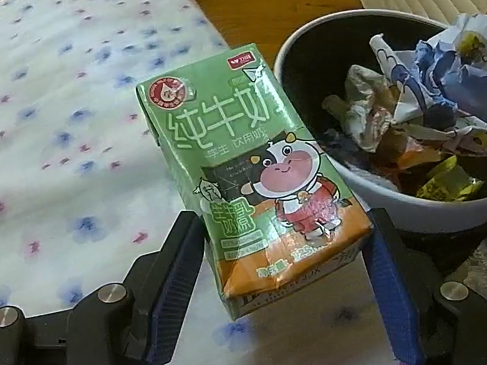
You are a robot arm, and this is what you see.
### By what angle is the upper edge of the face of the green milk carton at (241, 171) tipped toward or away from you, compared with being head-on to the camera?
away by 28 deg

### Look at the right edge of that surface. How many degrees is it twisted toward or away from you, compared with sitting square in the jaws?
0 deg

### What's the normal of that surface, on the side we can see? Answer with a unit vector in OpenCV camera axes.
[-0.07, -0.45, -0.89]

